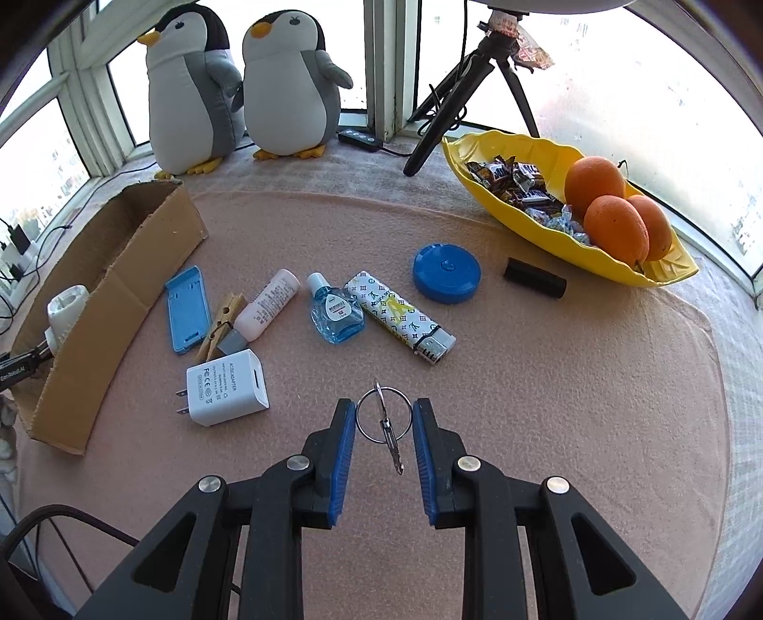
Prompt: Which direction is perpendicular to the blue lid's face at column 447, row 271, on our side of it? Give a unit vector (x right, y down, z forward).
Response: x=-0.01, y=-0.54, z=-0.84

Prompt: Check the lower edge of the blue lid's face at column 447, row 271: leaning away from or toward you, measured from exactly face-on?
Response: Toward.

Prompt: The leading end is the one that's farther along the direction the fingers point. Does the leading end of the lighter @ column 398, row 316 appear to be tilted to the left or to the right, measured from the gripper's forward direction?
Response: Left.

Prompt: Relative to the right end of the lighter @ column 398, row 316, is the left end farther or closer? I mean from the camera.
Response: Farther.

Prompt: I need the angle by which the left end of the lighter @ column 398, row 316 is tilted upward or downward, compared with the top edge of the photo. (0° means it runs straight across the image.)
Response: Up by 38°.

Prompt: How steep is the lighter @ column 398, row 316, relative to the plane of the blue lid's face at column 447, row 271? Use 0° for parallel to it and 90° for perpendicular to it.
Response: 0°.

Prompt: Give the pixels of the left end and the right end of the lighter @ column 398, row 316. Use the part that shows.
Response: column 349, row 279 and column 447, row 354

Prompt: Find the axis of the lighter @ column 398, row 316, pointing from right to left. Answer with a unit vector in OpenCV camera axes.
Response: x=-0.73, y=-0.57, z=0.38

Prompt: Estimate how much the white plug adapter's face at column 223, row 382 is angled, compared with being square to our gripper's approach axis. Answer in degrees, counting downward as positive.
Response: -44

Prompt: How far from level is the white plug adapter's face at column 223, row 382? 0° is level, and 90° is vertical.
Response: 1°.

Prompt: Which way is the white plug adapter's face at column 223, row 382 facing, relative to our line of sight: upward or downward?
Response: Up.

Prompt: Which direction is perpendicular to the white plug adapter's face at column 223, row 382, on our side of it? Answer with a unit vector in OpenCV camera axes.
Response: x=0.01, y=-0.56, z=-0.83

